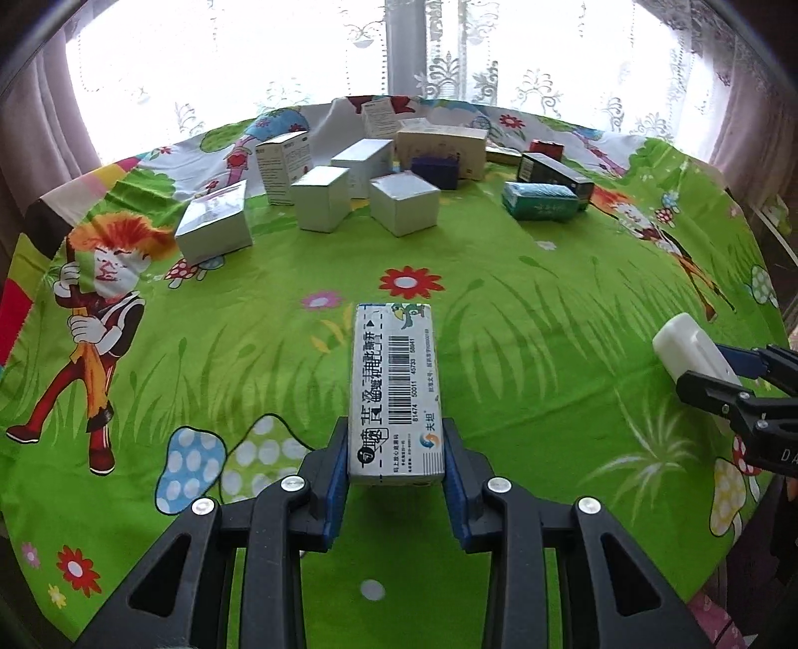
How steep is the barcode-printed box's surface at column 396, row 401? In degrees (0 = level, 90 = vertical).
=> 5 degrees
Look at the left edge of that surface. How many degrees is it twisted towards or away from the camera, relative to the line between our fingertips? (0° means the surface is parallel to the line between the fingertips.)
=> 0 degrees
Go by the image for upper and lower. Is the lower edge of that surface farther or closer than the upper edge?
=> Closer
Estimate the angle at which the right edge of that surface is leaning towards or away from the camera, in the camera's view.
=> Away by 1 degree
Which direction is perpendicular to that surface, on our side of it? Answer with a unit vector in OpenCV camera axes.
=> (0.02, -0.58, -0.81)
